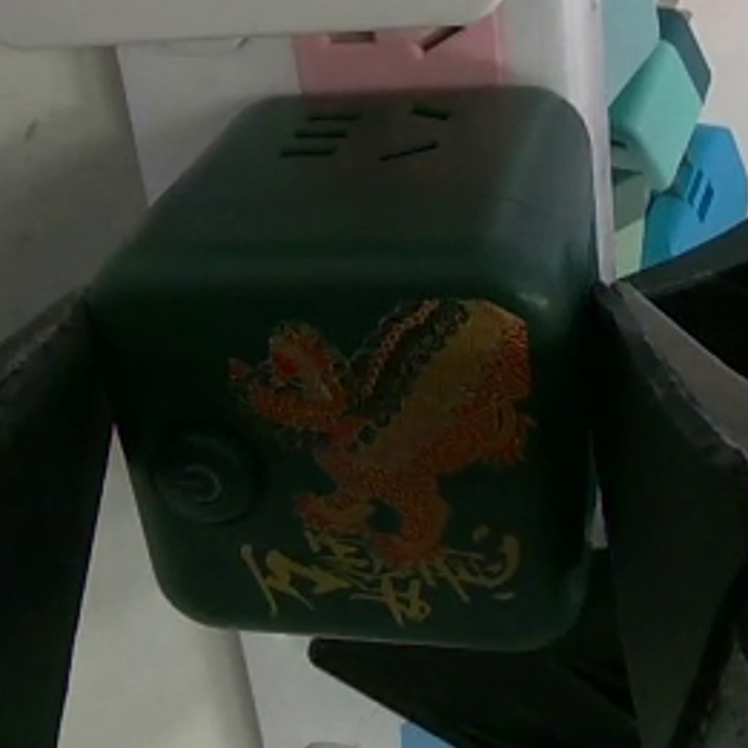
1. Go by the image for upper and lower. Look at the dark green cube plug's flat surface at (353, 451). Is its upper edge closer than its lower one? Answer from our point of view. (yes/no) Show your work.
Normal (right, down, forward): x=-0.19, y=0.54, z=-0.82
Result: Yes.
